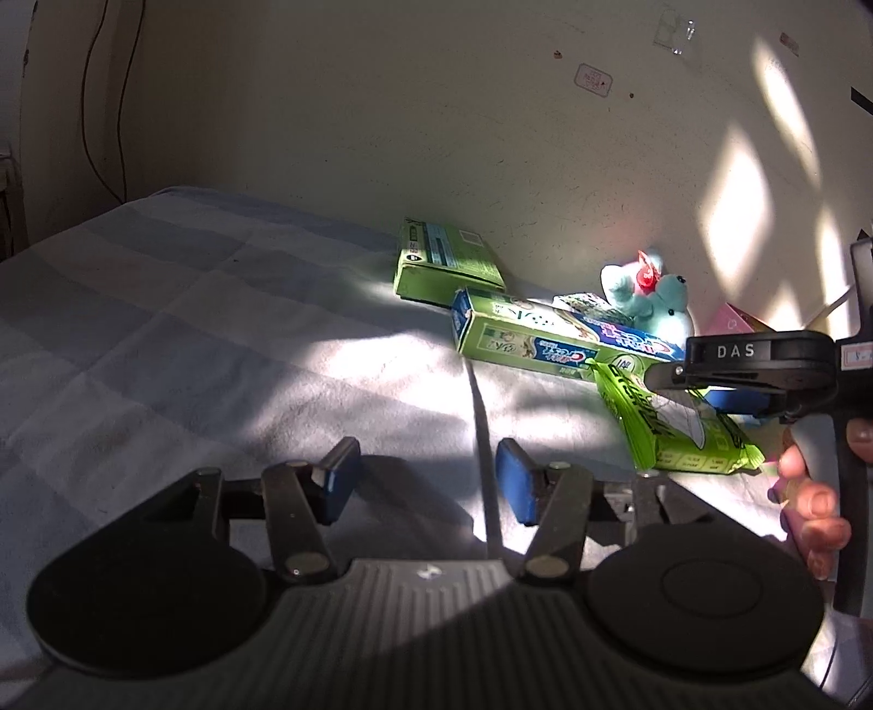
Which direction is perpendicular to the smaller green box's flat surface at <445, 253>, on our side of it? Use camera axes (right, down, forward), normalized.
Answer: x=0.26, y=-0.81, z=-0.53
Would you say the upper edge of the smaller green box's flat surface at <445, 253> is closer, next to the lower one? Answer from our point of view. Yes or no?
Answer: No
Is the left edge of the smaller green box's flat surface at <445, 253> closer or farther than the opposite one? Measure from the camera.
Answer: Closer
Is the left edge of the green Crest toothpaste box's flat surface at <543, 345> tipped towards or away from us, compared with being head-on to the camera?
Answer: Towards
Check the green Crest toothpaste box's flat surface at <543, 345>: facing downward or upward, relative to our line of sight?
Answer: Down
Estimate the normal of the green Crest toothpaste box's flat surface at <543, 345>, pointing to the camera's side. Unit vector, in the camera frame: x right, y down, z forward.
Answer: x=0.09, y=0.52, z=-0.85
